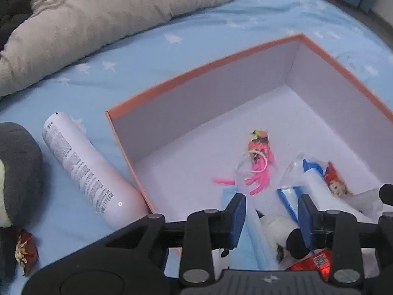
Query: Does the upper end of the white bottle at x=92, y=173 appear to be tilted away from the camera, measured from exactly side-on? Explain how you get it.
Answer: Ends: upper x=50, y=115; lower x=140, y=226
Axis, lower to upper (right, down, forward): x=-0.74, y=-0.59, z=0.32
Result: yes
